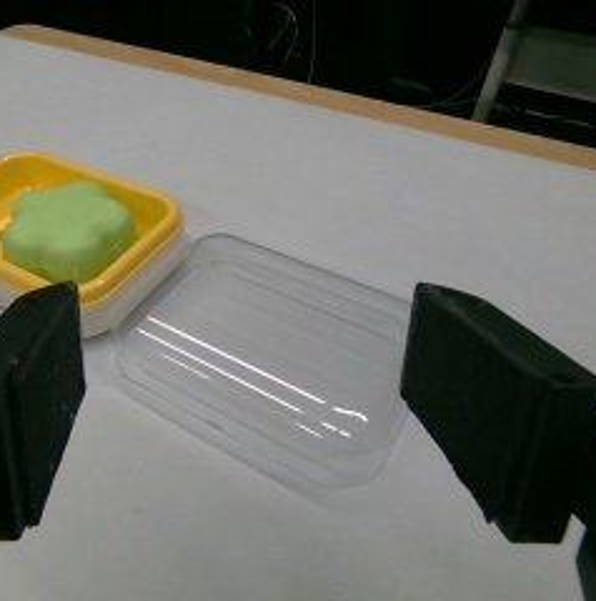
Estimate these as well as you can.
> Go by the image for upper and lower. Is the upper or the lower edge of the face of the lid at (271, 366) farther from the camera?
Upper.
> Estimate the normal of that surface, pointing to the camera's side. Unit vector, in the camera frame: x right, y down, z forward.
[0.10, -0.71, -0.70]
